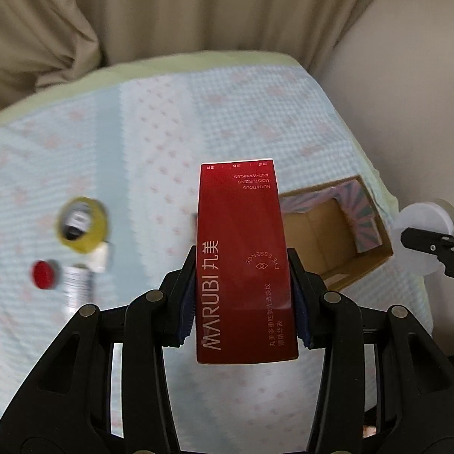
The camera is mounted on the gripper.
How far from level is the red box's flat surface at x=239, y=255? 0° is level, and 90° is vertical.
15°
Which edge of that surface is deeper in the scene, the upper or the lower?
The upper edge
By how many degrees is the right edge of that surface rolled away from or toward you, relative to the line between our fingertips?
0°
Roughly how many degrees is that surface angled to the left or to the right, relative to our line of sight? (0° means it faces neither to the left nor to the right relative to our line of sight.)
0°
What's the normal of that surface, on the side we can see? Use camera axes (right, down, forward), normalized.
[-0.05, -0.44, -0.90]
